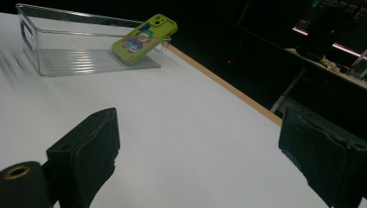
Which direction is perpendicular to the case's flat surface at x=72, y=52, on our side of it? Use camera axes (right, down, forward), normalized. [0.63, 0.72, -0.30]
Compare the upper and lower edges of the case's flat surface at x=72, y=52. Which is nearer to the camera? upper
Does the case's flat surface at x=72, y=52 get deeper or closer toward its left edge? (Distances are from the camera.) closer
